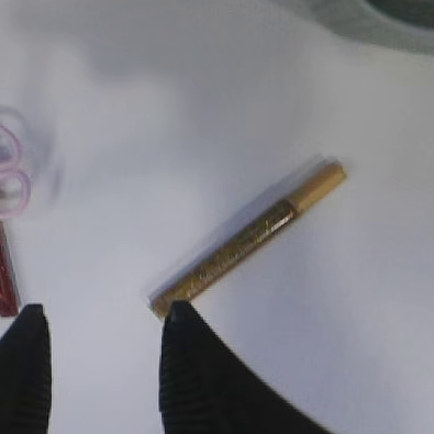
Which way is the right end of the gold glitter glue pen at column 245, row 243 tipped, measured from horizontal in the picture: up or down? Up
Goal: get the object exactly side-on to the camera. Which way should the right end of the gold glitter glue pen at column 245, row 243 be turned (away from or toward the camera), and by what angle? Turn it toward the camera by 1°
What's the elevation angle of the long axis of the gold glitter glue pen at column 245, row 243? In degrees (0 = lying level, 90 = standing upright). 0°
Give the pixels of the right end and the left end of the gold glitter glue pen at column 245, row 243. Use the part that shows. column 343, row 168 and column 154, row 312
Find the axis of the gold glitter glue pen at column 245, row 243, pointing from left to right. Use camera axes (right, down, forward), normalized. x=0.78, y=-0.63, z=0.01
